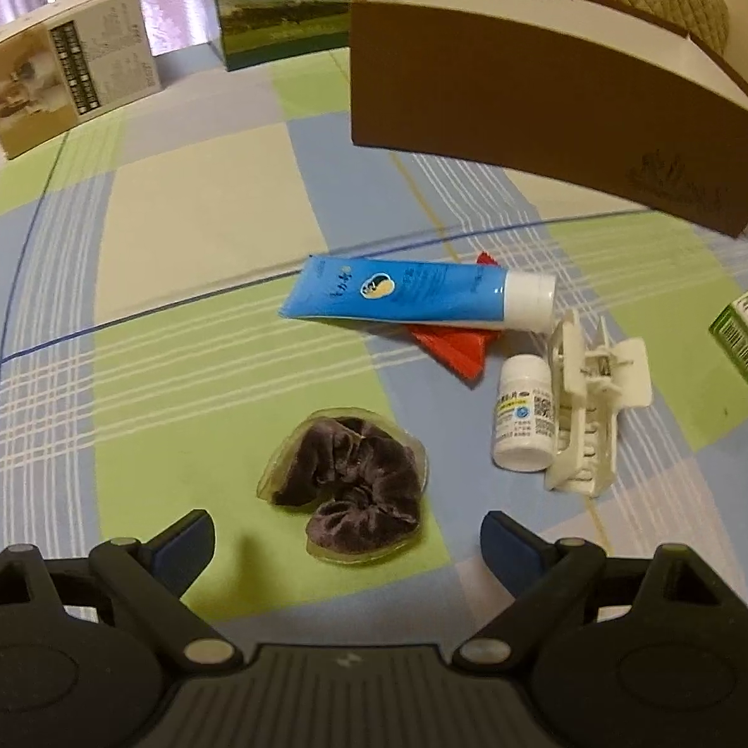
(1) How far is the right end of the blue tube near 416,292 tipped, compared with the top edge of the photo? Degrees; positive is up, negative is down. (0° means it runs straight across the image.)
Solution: -4
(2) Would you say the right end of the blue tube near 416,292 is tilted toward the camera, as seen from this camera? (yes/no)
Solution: yes
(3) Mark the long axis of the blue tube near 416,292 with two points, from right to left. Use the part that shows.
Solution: 553,303 and 279,287
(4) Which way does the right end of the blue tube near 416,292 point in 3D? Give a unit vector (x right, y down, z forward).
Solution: [0.84, 0.13, -0.52]
